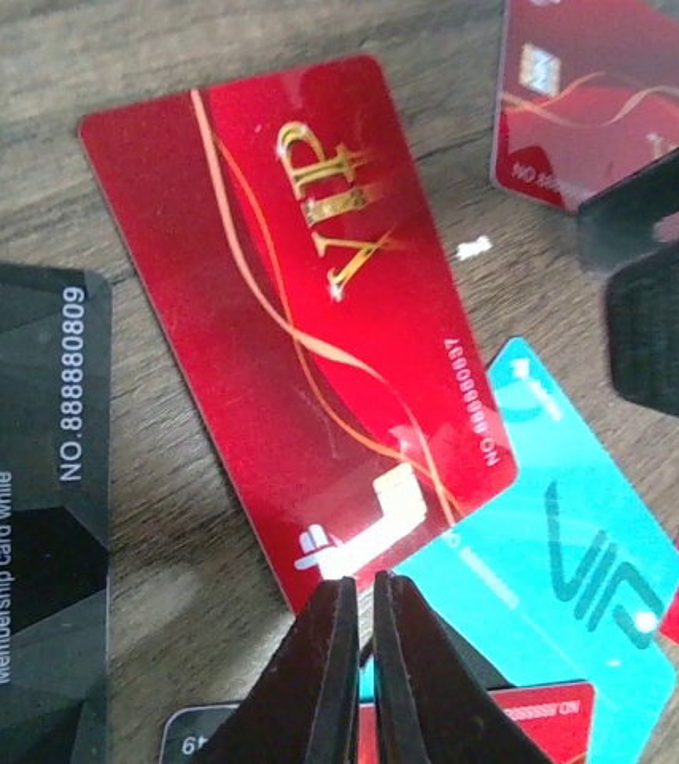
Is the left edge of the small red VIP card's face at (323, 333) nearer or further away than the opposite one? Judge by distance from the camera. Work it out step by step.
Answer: Normal (right, down, forward): [0.46, 0.01, -0.89]
Result: nearer
